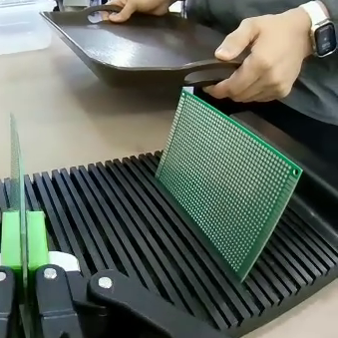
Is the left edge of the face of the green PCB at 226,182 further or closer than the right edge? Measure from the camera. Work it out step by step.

Normal (right, down, forward): x=-0.81, y=-0.03, z=-0.59
Result: further

